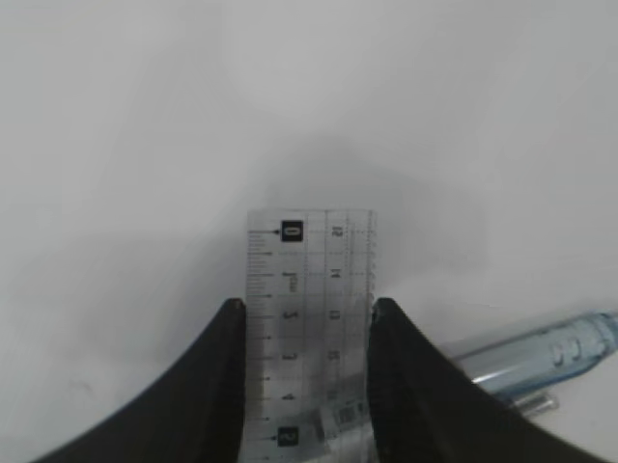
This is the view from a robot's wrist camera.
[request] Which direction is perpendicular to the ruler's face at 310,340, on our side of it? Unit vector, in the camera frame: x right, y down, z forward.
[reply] (0.21, 0.17, -0.96)
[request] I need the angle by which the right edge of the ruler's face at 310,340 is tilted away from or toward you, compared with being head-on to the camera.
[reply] 13 degrees away
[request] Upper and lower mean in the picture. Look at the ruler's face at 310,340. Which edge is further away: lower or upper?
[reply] lower
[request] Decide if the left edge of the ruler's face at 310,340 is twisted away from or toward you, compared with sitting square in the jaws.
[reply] toward
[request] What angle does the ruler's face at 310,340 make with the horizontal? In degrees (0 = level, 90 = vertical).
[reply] 9 degrees
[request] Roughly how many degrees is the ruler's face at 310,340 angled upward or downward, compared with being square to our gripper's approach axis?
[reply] 17 degrees up
